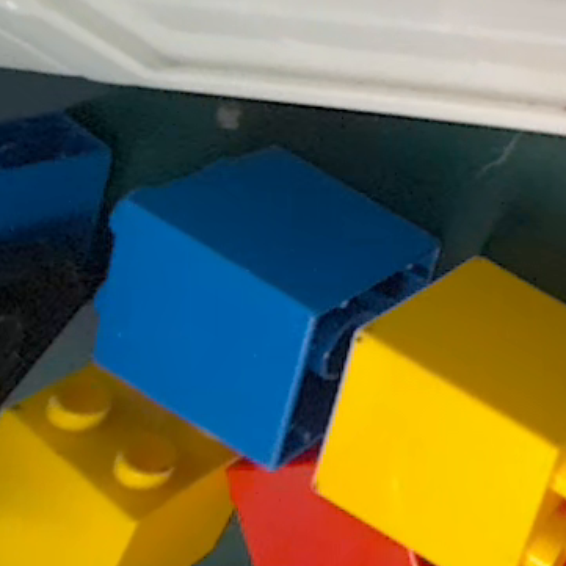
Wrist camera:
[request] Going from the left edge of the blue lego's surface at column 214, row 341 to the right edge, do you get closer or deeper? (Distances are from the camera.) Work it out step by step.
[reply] Normal (right, down, forward): (-0.66, 0.32, -0.68)
Result: closer
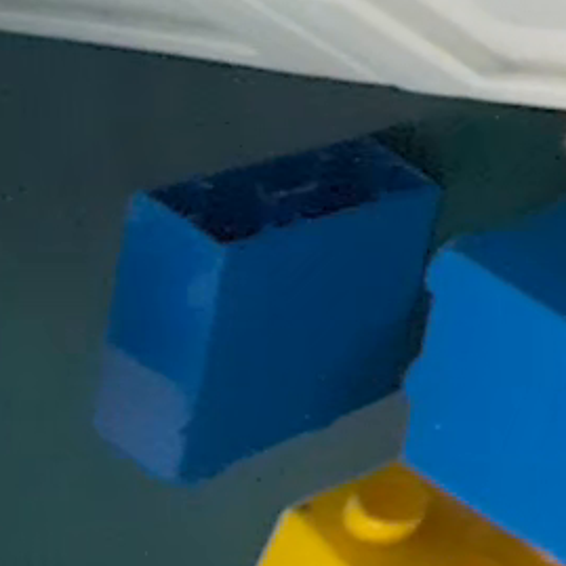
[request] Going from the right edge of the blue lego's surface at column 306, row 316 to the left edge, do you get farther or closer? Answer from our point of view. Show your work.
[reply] Normal (right, down, forward): (0.50, 0.52, -0.69)
Result: closer
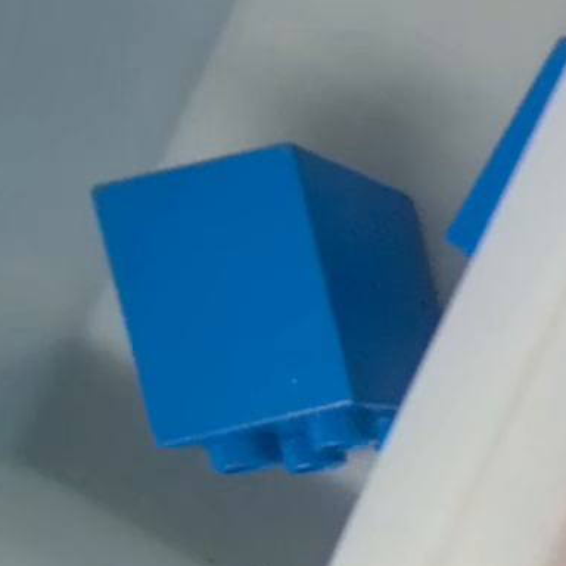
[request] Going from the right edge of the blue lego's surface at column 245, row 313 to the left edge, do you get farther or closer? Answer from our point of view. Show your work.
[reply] Normal (right, down, forward): (-0.60, -0.16, -0.79)
Result: farther
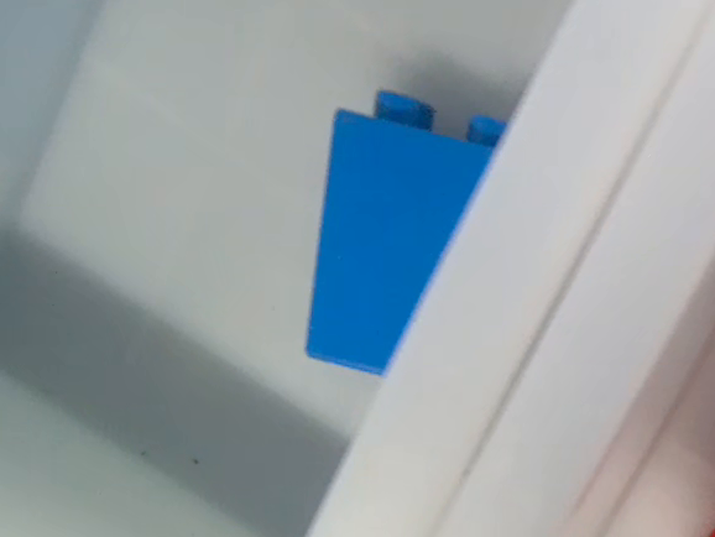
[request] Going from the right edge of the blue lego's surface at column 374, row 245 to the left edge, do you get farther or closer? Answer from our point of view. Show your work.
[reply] Normal (right, down, forward): (-0.19, 0.00, -0.98)
Result: farther
